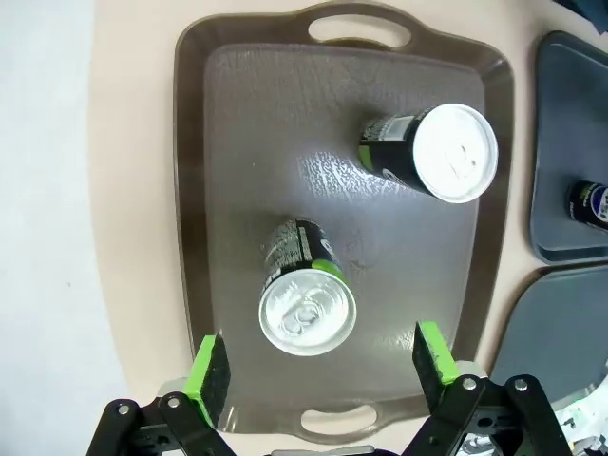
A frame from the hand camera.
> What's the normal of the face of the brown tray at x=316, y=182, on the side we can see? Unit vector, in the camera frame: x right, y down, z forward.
(0.10, 0.26, -0.96)
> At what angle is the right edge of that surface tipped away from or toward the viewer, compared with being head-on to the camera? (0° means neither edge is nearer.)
8 degrees away
